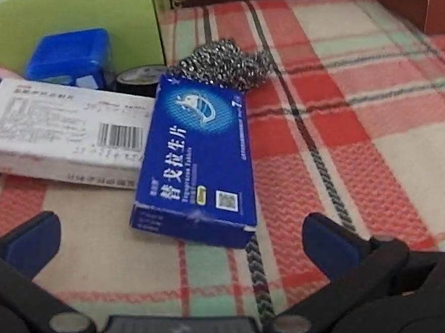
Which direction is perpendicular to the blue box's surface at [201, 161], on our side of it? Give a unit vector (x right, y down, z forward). (0.28, -0.66, -0.70)
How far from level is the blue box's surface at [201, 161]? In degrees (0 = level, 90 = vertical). 19 degrees
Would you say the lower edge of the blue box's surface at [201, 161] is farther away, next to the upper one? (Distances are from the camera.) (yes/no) no
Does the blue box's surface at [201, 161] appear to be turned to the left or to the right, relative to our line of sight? right
